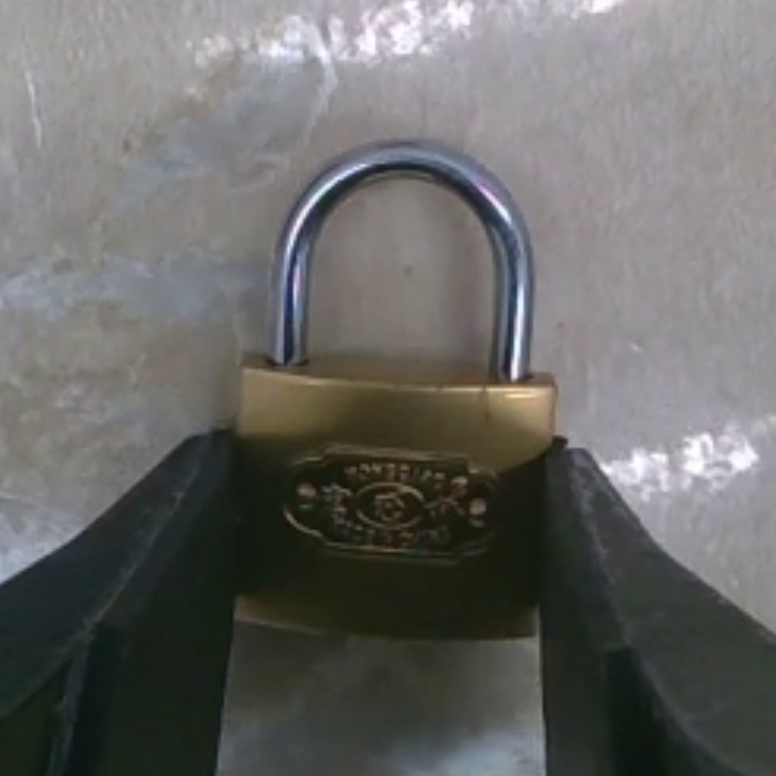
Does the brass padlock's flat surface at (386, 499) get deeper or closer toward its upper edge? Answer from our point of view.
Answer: Closer.
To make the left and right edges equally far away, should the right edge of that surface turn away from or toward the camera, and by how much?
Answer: Turn it 8° away from the camera.
